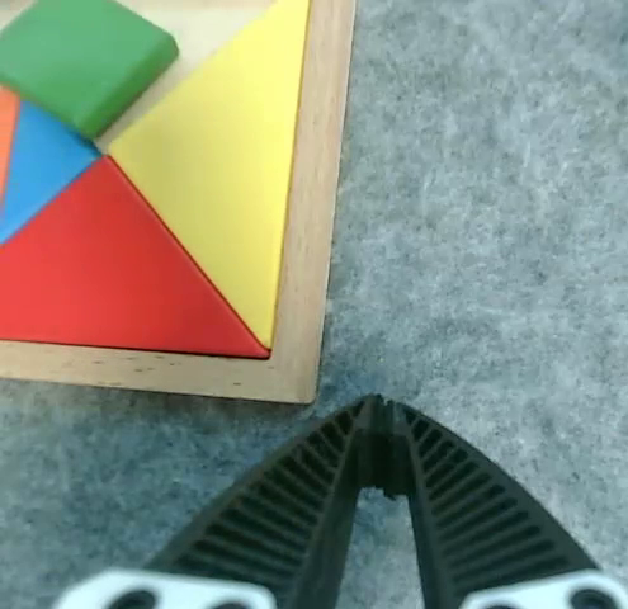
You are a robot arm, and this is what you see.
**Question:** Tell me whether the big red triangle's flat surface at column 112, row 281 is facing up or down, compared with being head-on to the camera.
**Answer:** Up.

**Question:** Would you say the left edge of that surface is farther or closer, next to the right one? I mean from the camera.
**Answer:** Farther.

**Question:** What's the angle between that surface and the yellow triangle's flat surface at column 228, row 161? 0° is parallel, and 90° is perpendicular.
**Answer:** 2°.

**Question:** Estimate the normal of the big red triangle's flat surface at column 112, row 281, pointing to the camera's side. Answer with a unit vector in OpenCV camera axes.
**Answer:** x=-0.28, y=-0.14, z=-0.95

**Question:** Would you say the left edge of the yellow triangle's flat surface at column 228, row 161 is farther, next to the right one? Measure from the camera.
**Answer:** Yes.

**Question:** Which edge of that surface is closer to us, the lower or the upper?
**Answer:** Lower.

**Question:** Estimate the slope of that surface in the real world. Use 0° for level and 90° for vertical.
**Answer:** 1°.

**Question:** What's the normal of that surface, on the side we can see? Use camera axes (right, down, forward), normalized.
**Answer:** x=-0.25, y=-0.15, z=-0.96

